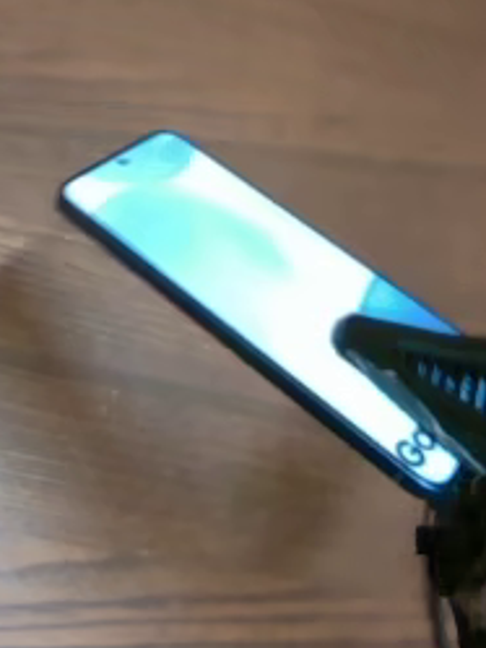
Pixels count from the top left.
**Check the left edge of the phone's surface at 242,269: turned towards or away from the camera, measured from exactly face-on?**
Towards the camera.

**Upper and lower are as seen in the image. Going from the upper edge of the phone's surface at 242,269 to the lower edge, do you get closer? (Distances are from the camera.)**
Yep.

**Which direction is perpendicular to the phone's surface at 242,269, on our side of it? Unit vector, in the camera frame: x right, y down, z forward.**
x=0.39, y=-0.62, z=-0.69

